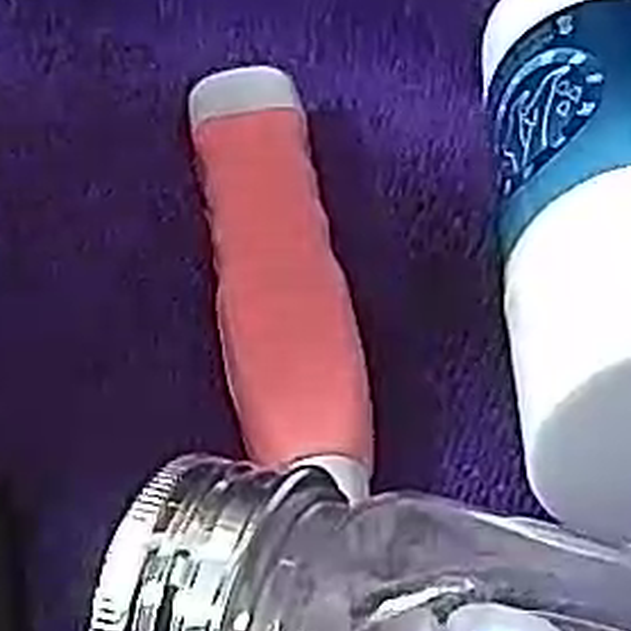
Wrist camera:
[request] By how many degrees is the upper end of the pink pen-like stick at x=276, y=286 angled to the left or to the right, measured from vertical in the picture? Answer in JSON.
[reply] {"direction": "left", "degrees": 11}
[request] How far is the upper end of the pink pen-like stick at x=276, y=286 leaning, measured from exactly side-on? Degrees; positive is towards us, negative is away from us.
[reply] -48
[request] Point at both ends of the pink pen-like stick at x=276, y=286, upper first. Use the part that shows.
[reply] x=235, y=69 and x=318, y=503
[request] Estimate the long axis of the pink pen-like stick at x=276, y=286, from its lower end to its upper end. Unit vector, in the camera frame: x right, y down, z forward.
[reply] x=-0.15, y=-0.69, z=0.71
